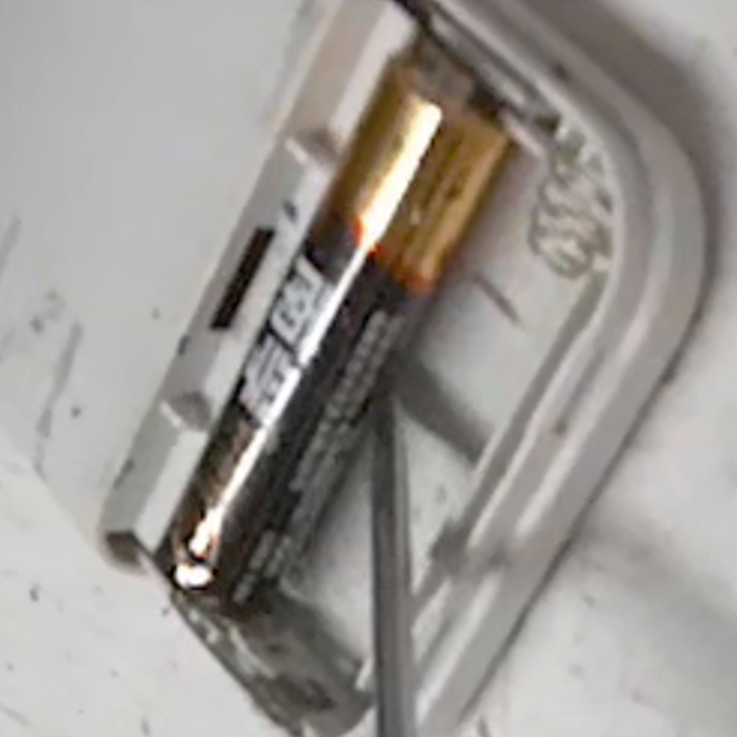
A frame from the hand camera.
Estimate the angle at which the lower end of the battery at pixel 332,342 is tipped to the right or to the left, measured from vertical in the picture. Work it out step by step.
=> Ends: lower 200,612; upper 468,66
Result: to the left by 26 degrees
